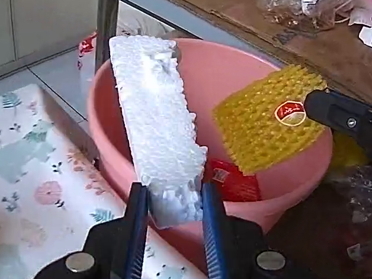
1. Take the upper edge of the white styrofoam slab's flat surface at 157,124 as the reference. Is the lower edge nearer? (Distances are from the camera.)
Yep
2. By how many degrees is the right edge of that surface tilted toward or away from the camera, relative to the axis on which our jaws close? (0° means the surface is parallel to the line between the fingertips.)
2 degrees away
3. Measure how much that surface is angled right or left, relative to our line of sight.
1 degree right
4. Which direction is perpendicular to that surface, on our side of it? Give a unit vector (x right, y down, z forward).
[0.07, -0.54, -0.84]
